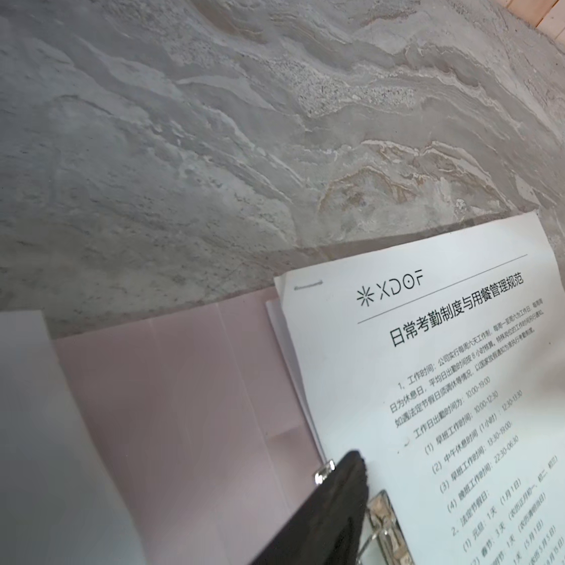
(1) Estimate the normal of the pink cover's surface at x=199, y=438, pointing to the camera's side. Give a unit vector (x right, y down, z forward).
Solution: [0.21, -0.29, -0.94]
